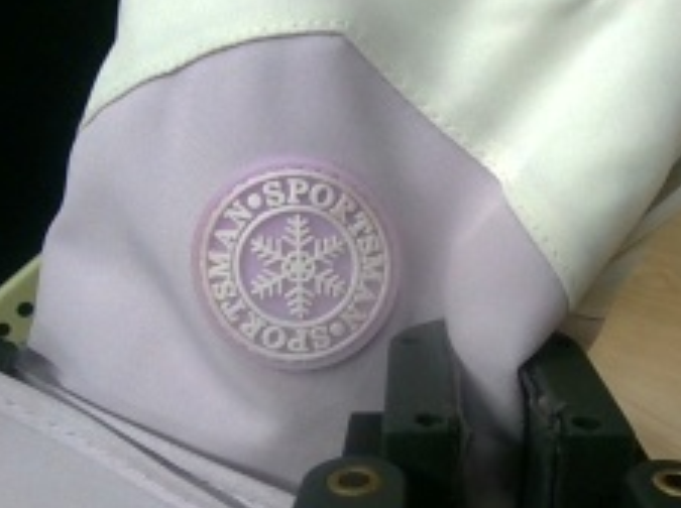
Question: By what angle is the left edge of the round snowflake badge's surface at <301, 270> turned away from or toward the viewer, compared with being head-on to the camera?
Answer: 10° away from the viewer.

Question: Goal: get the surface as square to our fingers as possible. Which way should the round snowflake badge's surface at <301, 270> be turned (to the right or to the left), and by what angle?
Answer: 0°.

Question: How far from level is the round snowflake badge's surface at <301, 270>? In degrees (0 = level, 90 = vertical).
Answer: 52°.

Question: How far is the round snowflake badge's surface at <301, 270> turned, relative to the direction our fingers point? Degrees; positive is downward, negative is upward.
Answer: -6

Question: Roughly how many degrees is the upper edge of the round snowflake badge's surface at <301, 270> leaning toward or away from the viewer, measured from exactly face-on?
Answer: 5° toward the viewer.

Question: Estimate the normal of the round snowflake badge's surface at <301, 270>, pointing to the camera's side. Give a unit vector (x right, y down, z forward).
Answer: [-0.11, 0.07, -0.99]

